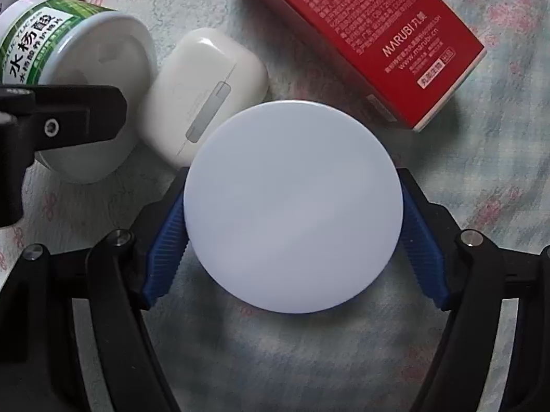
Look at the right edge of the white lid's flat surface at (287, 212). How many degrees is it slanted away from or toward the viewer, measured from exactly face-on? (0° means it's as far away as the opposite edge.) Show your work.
Normal (right, down, forward): (-0.15, 0.12, -0.98)
Result: Toward by 7°.
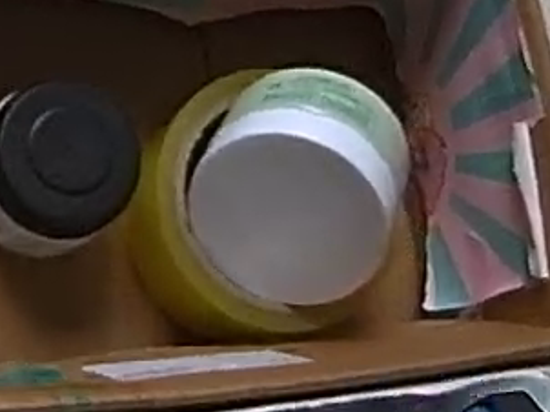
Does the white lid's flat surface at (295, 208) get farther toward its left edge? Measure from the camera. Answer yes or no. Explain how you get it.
Normal (right, down, forward): (-0.22, 0.52, -0.82)
Result: Yes.
